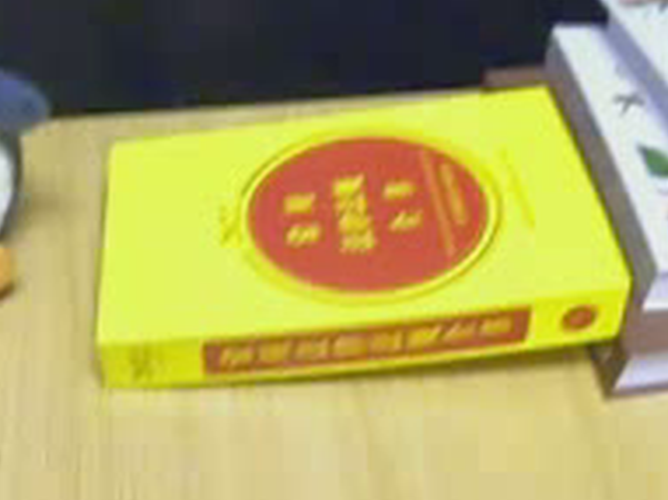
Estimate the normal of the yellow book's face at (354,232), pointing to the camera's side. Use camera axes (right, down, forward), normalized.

[-0.06, -0.72, -0.69]

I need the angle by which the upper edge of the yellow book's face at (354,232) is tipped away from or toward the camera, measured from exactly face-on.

47 degrees away from the camera

